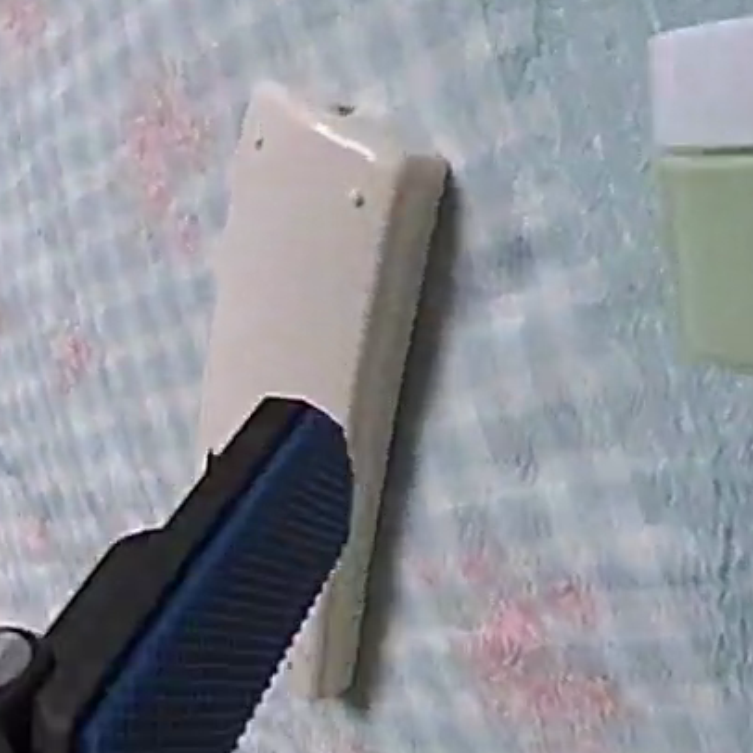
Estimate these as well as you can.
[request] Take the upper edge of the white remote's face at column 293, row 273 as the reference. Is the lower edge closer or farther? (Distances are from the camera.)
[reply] Farther.
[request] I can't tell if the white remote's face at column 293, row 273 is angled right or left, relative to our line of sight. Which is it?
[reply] Left.
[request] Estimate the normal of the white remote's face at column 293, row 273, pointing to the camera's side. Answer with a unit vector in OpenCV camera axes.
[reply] [-0.69, 0.22, -0.69]
